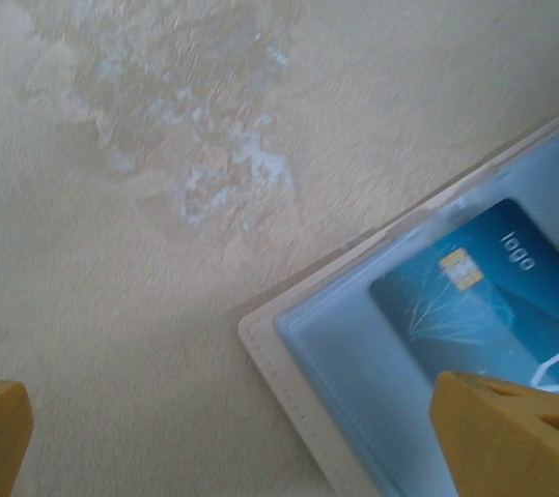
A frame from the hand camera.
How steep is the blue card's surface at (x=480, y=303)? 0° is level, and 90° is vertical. 4 degrees
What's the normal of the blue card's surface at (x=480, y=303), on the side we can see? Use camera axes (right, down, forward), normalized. (-0.01, -0.18, -0.98)
